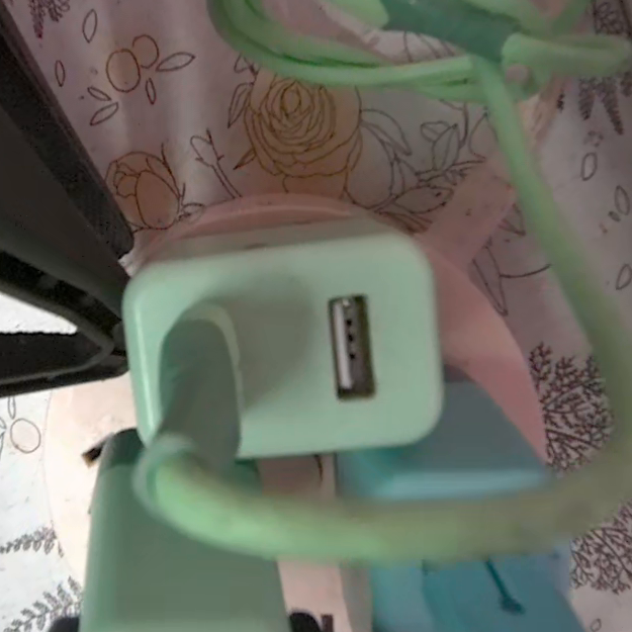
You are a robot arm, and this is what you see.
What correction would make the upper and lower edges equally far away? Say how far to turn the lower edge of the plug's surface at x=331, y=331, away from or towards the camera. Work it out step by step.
Normal (right, down, forward): x=0.12, y=0.15, z=-0.98
Result: turn it towards the camera by 10 deg

